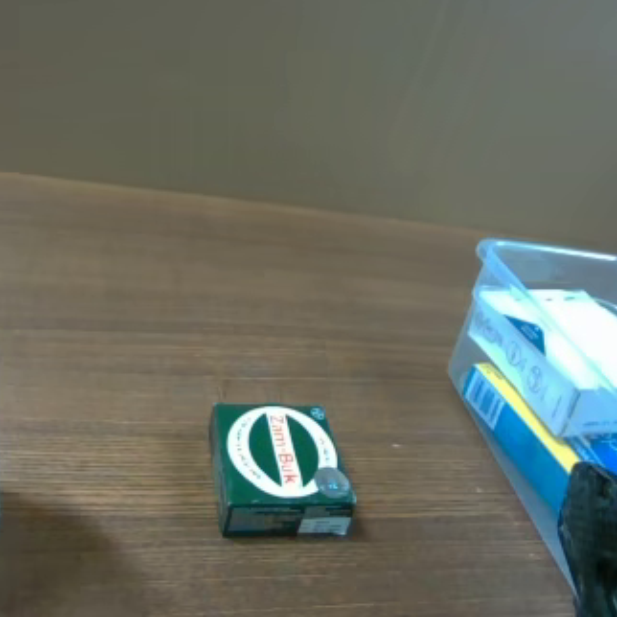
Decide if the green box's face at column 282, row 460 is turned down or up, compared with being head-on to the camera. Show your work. Normal (right, down, forward): (0.22, -0.78, -0.59)
Result: up
